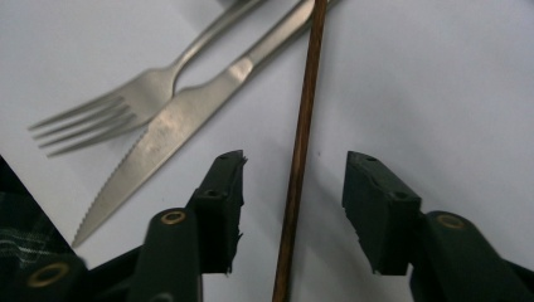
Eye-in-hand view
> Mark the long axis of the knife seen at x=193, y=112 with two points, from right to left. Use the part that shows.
x=313, y=1 and x=61, y=237
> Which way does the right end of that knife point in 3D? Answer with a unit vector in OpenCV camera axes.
(0.74, -0.67, -0.05)
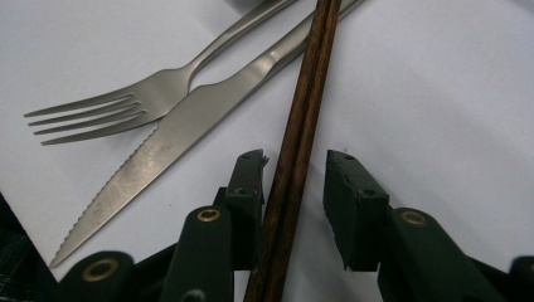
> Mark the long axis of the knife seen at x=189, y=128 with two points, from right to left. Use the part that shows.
x=315, y=20 and x=39, y=258
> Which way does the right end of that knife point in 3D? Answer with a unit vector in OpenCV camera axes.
(0.73, -0.67, 0.13)
